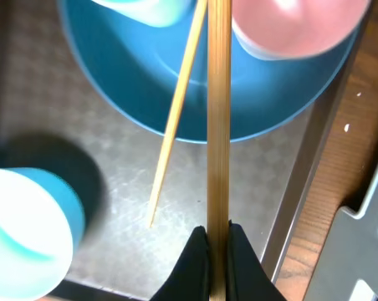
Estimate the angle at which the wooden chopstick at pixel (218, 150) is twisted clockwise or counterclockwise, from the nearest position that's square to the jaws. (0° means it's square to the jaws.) 0 degrees
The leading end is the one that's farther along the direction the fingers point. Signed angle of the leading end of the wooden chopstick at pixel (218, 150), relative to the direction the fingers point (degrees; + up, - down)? 71
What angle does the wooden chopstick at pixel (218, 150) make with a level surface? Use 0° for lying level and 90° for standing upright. 5 degrees
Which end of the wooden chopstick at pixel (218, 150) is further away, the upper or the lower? Lower
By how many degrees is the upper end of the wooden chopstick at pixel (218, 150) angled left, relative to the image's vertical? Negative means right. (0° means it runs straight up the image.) 0
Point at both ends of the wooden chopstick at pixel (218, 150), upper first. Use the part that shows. (219, 0) and (217, 300)
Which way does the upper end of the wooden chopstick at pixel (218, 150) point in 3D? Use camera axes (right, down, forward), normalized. [-0.01, -0.99, -0.11]
